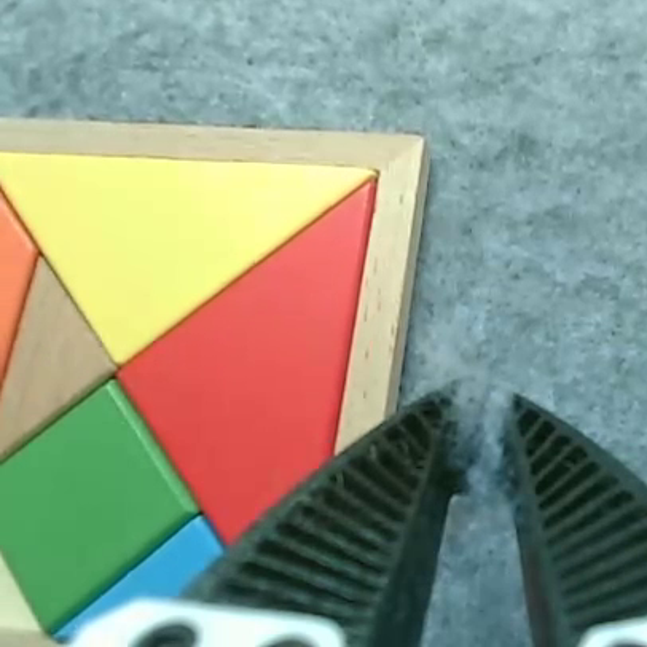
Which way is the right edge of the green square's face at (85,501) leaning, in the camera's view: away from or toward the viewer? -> toward the viewer
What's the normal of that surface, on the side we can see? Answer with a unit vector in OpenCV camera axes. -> x=-0.30, y=-0.25, z=-0.92
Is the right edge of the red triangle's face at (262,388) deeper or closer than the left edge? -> closer
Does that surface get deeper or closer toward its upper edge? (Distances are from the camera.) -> deeper
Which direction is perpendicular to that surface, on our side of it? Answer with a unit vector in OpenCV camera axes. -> x=-0.29, y=-0.25, z=-0.92
